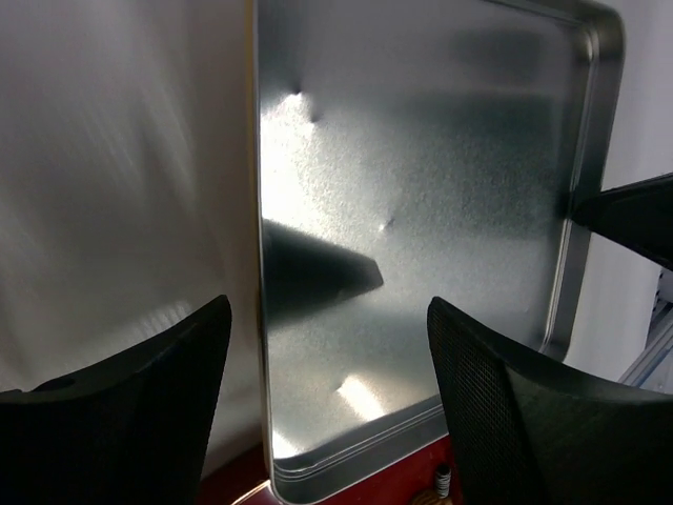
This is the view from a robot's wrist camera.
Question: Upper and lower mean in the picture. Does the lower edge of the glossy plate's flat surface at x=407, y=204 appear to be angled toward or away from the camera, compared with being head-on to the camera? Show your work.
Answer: Normal (right, down, forward): [0.46, 0.32, -0.83]
Result: Away

